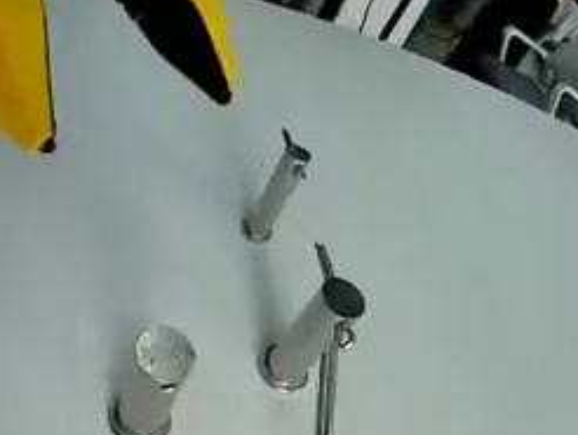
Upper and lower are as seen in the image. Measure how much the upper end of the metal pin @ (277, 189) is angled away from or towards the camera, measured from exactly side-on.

38° towards the camera

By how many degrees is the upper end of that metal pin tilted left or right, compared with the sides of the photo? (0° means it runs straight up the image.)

30° right

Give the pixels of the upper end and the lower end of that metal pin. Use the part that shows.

(305, 141) and (249, 238)

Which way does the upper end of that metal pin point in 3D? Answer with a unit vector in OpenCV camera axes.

[0.41, -0.65, -0.63]

